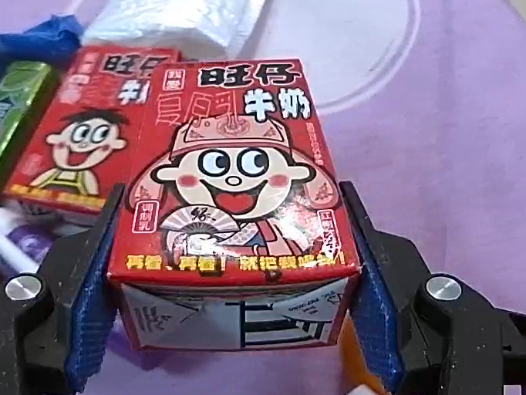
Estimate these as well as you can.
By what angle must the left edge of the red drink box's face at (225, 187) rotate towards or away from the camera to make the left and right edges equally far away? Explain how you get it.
Normal (right, down, forward): [0.06, -0.69, -0.72]
Result: turn it 1° away from the camera
